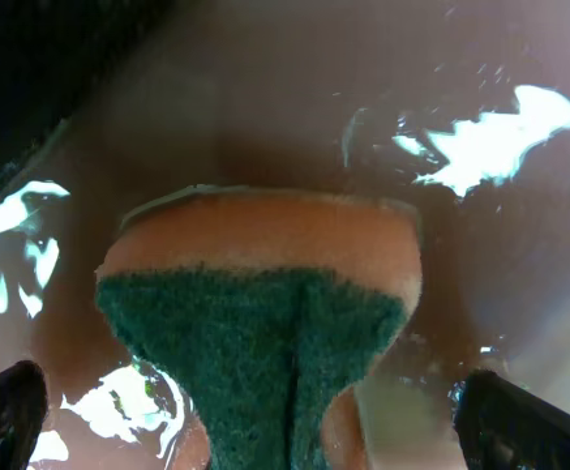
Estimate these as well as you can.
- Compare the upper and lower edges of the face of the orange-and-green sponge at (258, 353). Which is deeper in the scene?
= Lower.
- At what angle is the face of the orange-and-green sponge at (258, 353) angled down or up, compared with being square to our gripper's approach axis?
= Up by 12 deg.
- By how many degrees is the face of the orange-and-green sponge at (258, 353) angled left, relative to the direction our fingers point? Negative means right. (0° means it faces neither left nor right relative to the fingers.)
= 5
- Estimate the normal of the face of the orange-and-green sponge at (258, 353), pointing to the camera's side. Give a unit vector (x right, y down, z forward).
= (-0.01, 0.24, -0.97)
